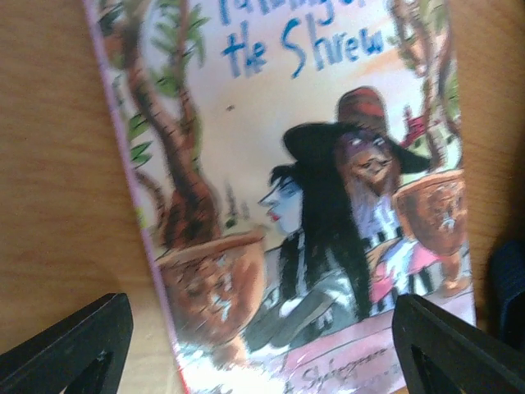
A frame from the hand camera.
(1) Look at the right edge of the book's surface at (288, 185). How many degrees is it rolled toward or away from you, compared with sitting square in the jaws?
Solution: 20° away
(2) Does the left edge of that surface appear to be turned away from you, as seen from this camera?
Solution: nope
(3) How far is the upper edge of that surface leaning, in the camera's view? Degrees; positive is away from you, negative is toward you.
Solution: -4
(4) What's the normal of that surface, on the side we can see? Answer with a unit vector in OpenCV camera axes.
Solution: (0.35, 0.09, -0.93)
